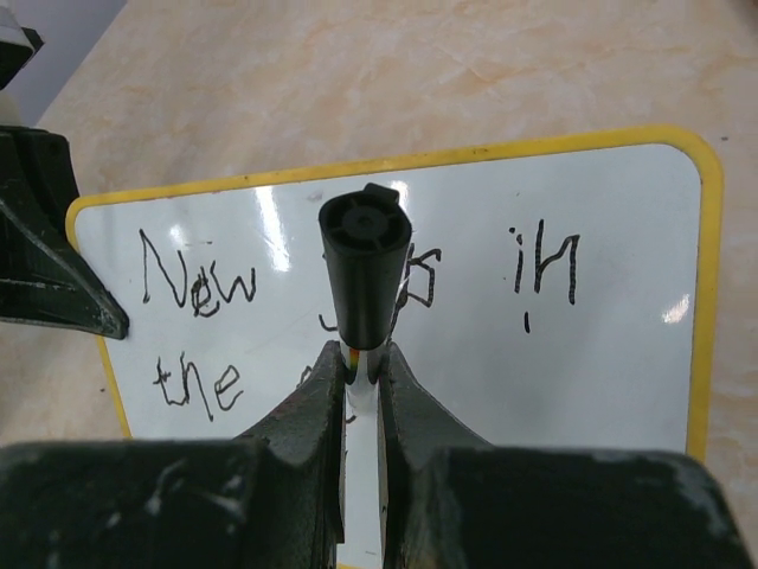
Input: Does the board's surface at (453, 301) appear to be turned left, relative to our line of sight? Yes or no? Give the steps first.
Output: Normal (right, down, forward): x=-0.36, y=0.25, z=-0.90
Result: yes
